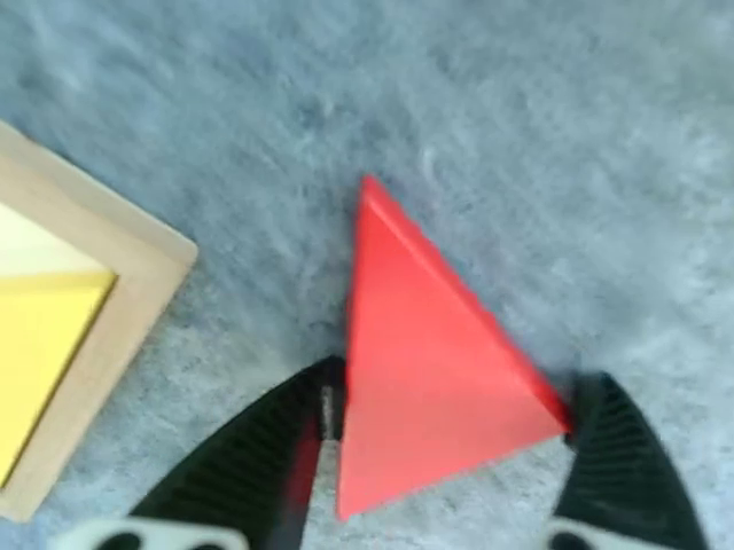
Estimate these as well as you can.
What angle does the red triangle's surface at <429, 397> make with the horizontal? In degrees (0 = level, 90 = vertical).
4 degrees.
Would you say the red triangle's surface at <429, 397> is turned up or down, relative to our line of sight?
Down.
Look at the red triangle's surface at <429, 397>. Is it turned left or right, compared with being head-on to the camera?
Left.
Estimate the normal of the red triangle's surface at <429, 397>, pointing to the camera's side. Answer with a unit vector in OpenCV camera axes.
x=-0.20, y=0.49, z=-0.85
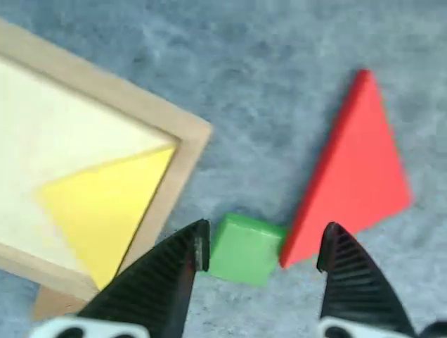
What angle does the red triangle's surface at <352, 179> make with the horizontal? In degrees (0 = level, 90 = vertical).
6 degrees.
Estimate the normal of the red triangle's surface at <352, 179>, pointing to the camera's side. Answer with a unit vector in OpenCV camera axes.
x=0.08, y=0.41, z=-0.91
